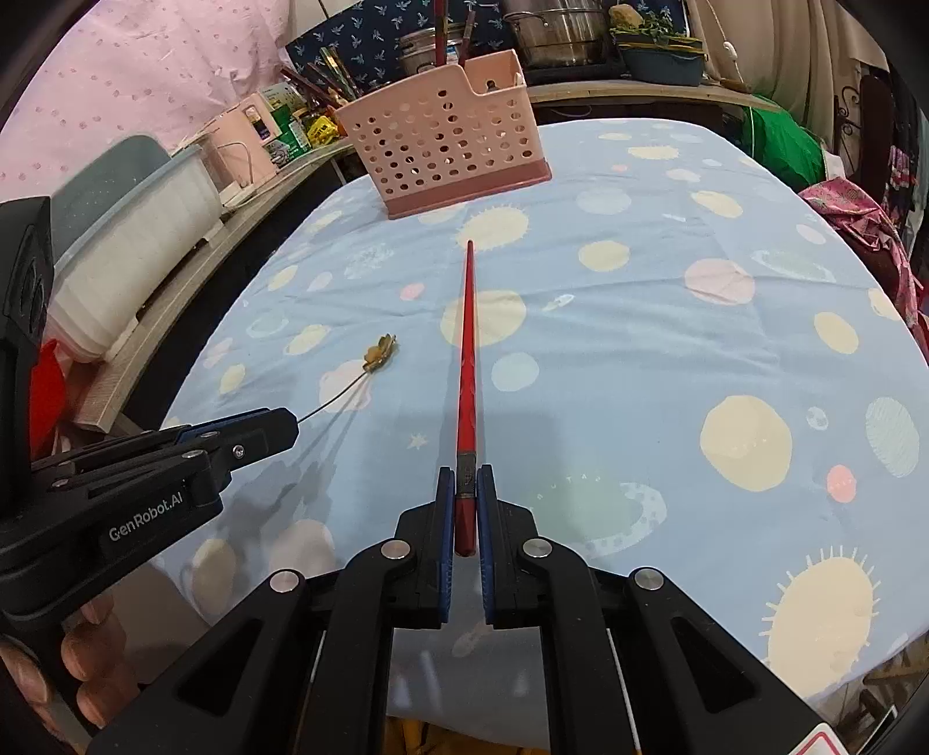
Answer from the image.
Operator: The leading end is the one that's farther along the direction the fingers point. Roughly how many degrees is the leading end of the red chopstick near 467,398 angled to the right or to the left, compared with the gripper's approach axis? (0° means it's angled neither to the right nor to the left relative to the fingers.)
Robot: 1 deg right
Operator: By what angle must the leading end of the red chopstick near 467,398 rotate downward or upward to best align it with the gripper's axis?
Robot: Turn it 29 deg down
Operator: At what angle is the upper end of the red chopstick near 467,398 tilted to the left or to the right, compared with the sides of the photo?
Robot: 1 deg right
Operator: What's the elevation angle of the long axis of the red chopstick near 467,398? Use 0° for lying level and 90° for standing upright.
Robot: 8 deg
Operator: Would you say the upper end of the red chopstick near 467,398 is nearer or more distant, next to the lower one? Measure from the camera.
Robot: More distant
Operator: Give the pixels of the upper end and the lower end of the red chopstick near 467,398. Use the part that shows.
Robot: 469,240 and 465,556
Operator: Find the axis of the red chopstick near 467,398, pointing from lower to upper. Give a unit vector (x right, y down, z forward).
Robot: x=0.02, y=-0.67, z=0.74
